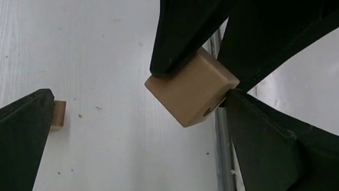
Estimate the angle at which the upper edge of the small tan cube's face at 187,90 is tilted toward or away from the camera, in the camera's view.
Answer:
Toward the camera by 4°
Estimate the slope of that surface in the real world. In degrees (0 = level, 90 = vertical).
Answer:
48°
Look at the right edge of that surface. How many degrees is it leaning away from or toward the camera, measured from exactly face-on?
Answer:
Toward the camera by 19°
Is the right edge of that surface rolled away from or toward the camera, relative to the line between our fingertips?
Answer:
Toward the camera
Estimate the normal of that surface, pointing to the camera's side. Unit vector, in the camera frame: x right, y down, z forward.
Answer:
(-0.38, 0.07, -0.92)
